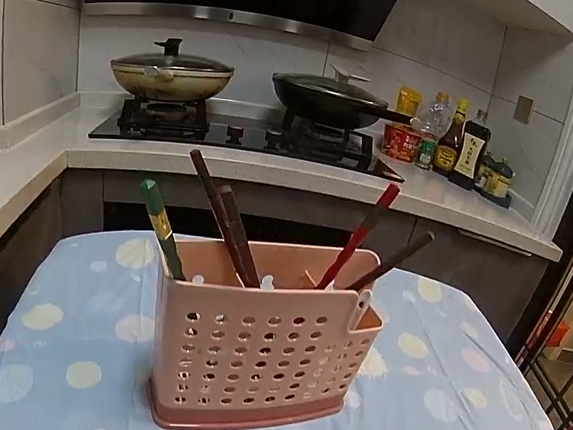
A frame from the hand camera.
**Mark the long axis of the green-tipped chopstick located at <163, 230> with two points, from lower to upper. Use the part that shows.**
<180, 282> and <146, 179>

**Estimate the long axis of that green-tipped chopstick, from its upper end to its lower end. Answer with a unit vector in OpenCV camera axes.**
x=-0.01, y=0.73, z=0.69

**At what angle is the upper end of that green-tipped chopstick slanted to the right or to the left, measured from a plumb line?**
17 degrees to the left

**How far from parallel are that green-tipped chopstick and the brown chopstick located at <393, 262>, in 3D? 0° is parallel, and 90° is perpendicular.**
46 degrees

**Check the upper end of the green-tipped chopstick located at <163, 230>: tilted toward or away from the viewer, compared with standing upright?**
Toward the viewer

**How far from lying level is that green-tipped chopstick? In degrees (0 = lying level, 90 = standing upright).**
65 degrees

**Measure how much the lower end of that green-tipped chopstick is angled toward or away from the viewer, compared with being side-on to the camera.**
44 degrees away from the viewer

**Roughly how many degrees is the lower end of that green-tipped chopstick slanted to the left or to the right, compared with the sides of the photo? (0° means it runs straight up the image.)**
18 degrees to the right

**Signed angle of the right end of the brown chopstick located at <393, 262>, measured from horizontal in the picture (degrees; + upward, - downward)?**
34

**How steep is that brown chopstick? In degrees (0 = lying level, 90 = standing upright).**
58 degrees

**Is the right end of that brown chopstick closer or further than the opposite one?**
Closer

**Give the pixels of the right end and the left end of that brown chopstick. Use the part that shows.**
<434, 234> and <350, 290>

